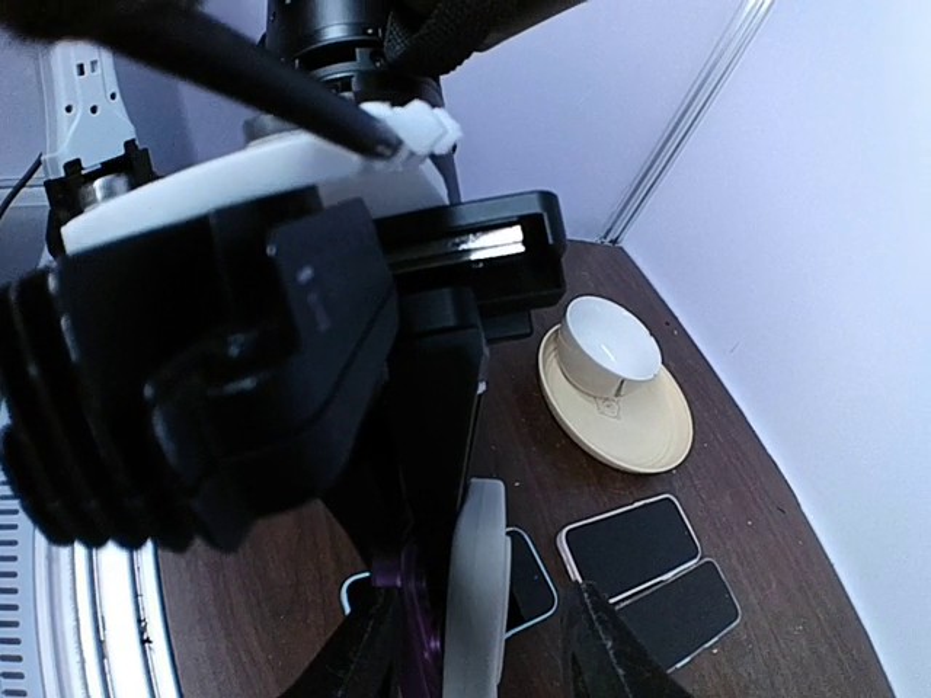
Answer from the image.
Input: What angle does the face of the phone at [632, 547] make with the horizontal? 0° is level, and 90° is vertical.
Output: 1 degree.
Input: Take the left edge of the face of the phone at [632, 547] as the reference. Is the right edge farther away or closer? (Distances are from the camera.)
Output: Farther away.
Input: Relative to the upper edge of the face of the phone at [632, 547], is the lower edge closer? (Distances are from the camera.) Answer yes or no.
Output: Yes.
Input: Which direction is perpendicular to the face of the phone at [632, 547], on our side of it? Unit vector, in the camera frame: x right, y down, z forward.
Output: x=0.35, y=-0.65, z=-0.68
